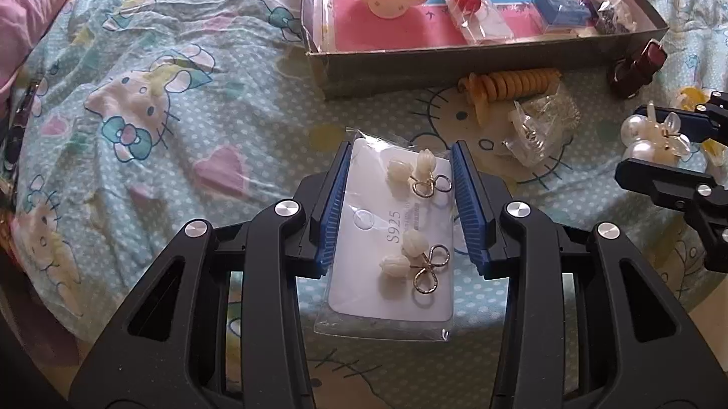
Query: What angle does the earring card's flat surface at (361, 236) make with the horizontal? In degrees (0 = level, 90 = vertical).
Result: 4 deg
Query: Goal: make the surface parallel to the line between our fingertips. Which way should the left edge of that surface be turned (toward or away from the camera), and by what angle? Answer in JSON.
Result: {"turn": "away", "degrees": 2}
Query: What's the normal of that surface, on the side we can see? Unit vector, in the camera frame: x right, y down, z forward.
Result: (-0.06, -0.16, -0.99)
